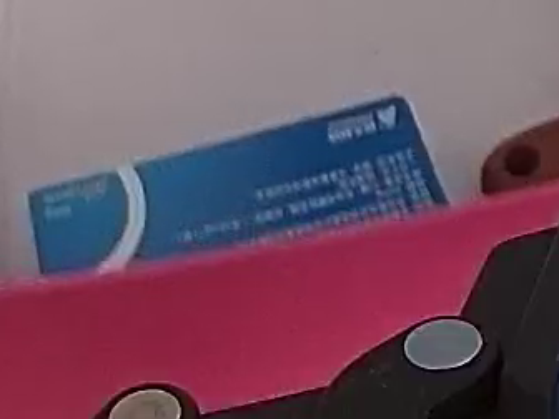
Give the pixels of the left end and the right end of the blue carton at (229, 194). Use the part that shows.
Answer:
(29, 237) and (431, 146)
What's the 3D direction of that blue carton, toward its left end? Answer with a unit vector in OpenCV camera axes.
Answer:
[-0.97, 0.25, 0.03]
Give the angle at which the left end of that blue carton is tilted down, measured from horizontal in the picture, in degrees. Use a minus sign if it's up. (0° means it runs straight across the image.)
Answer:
13
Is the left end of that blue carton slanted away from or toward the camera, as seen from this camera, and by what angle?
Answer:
away from the camera by 4°
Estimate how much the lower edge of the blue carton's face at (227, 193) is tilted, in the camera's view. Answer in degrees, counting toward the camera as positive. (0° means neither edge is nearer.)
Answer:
30
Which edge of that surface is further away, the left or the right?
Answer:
the left edge
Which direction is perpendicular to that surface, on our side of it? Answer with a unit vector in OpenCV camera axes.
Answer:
[-0.15, -0.47, -0.87]
